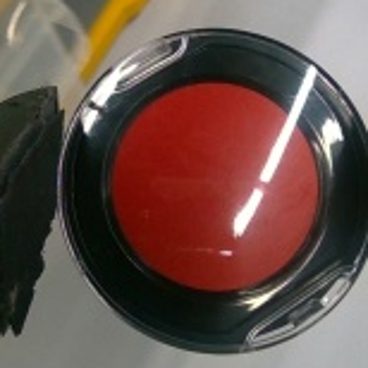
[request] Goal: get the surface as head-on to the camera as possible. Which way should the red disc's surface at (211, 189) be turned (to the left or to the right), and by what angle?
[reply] turn it 5° left
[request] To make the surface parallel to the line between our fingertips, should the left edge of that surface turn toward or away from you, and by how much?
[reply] turn it 1° away from me
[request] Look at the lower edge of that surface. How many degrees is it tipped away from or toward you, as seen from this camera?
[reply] 7° toward
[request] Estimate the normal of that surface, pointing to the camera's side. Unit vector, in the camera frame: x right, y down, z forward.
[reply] x=0.03, y=-0.13, z=-0.99
